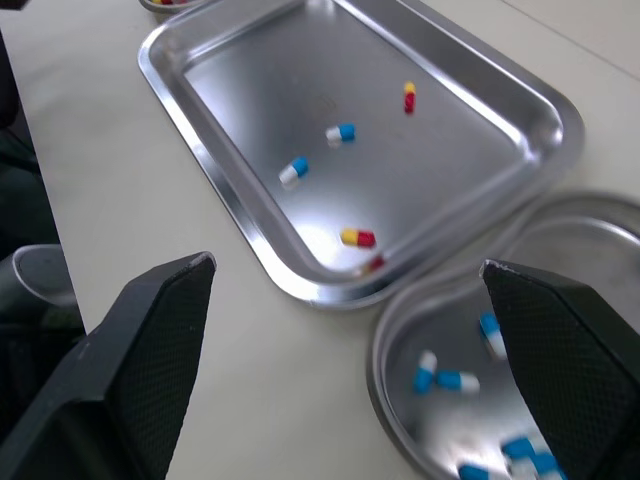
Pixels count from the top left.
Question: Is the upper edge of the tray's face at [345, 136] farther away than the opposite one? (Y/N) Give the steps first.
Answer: Normal (right, down, forward): x=-0.15, y=-0.47, z=-0.87
Result: Y

